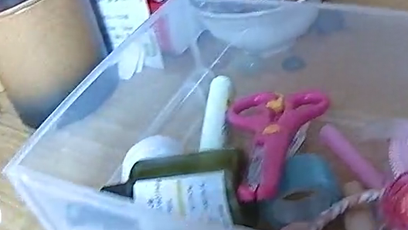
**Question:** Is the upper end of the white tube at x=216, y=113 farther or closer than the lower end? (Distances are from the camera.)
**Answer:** farther

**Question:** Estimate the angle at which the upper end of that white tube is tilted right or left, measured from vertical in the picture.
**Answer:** 8° right

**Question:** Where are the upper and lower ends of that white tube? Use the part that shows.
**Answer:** x=221, y=75 and x=210, y=151

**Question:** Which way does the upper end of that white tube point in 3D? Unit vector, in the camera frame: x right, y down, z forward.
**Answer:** x=0.11, y=-0.66, z=0.74

